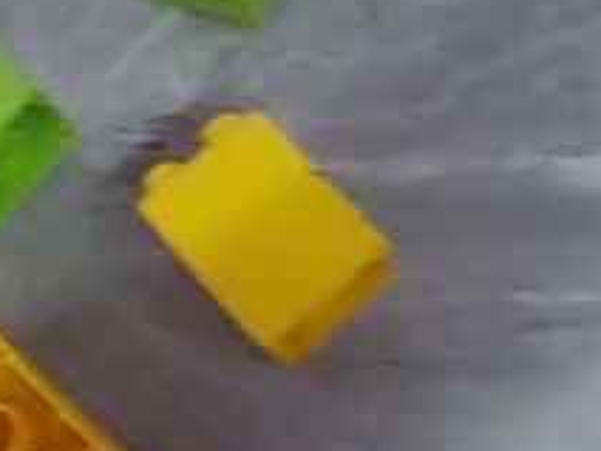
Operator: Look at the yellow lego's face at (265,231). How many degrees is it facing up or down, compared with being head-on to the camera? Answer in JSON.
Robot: {"direction": "up", "degrees": 12}
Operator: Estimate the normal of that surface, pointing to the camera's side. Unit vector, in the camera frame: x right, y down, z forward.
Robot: (-0.11, -0.21, -0.97)
